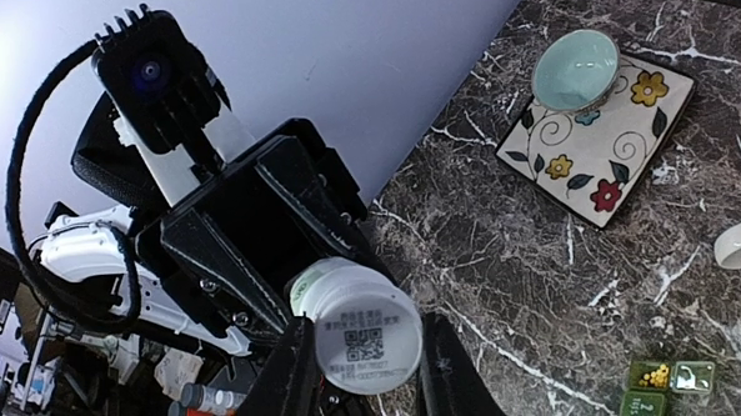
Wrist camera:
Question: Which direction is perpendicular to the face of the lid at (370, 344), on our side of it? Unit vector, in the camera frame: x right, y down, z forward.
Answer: [0.11, 0.22, -0.97]

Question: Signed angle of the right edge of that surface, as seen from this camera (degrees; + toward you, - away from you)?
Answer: -7

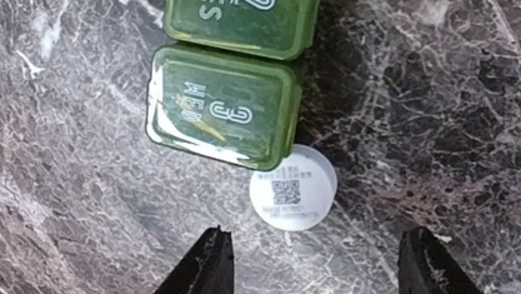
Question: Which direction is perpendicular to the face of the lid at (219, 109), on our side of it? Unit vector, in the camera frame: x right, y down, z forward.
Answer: [-0.26, 0.24, -0.94]

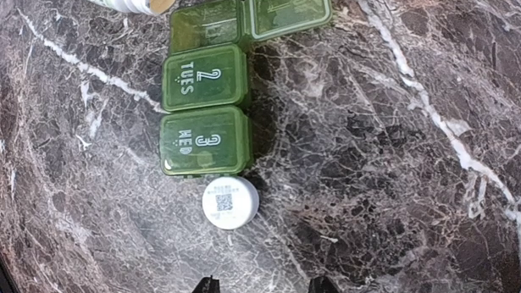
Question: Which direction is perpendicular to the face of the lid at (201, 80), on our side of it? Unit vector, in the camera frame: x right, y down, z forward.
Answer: [-0.22, -0.08, -0.97]

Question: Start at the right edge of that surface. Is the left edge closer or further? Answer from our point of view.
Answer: Further

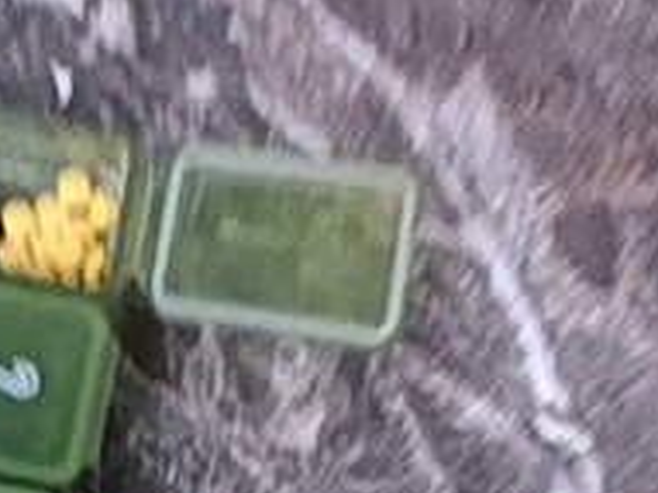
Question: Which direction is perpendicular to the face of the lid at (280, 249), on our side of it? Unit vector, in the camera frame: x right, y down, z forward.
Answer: [-0.05, -0.29, -0.95]

